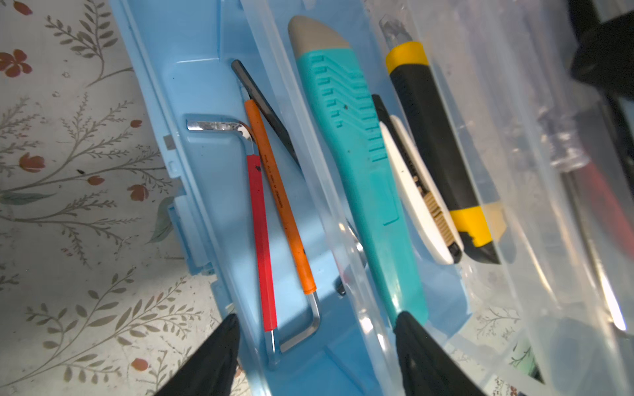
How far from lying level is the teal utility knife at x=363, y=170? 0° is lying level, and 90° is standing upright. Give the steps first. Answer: Ends: upper x=311, y=6; lower x=413, y=326
Axis, lower to upper (right, down, forward): [-0.33, -0.94, -0.01]
Up: [0.39, -0.14, -0.91]
Result: 1°
